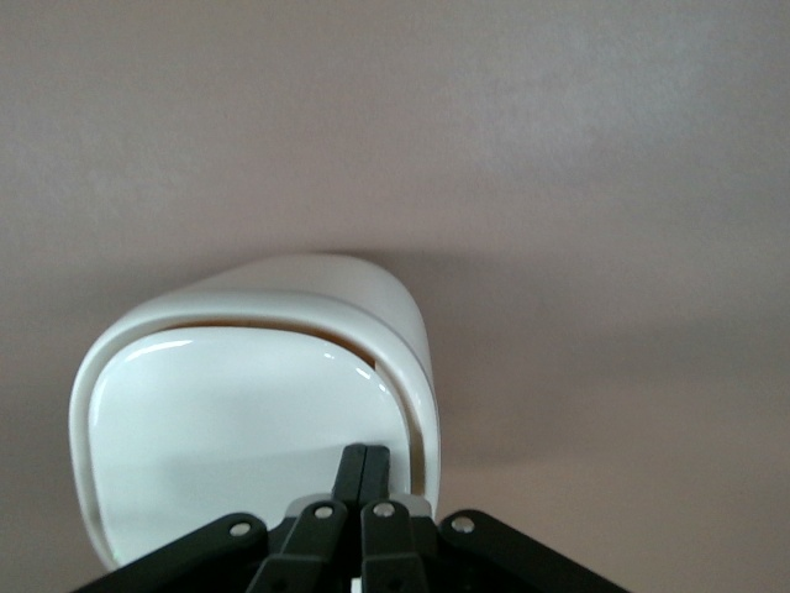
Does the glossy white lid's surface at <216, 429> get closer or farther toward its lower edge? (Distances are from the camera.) Farther
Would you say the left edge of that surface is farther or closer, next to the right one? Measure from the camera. Farther
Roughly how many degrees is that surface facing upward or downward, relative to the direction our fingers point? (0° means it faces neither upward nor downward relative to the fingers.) Down by 7°
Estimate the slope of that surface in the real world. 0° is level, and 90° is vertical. 2°
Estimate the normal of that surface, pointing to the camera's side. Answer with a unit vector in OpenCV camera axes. [-0.09, 0.25, -0.96]
